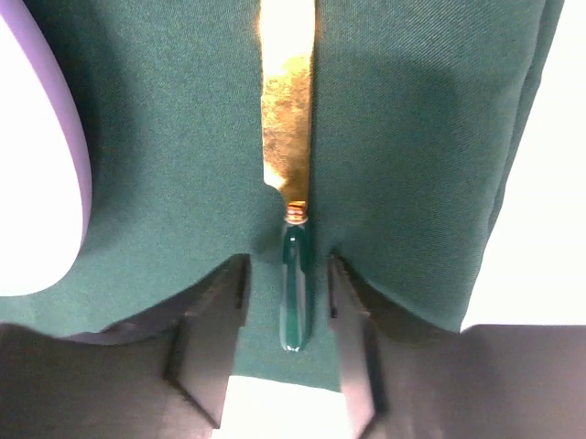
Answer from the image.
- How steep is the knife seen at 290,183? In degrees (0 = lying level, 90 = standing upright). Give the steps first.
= Ends: upper 283,0; lower 297,351
Axis, lower to upper (right, down, forward): [-0.03, -0.86, -0.50]
Up: [-0.23, 0.59, -0.78]
Result: 6°
